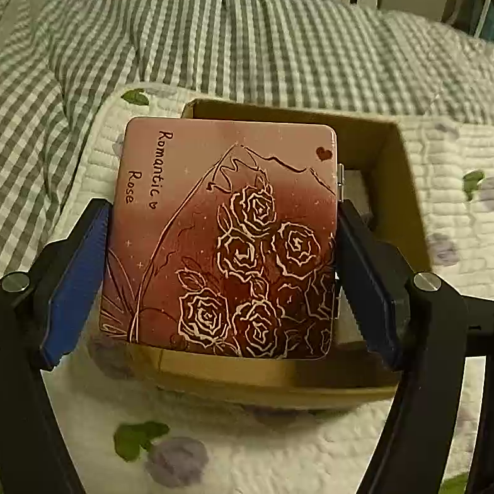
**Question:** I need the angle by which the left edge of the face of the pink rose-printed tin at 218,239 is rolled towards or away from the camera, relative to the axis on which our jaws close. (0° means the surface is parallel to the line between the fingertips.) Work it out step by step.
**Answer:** Normal (right, down, forward): (0.01, -0.07, -1.00)
Line between the fingertips: (1.00, -0.01, 0.08)
Result: Away by 4 degrees

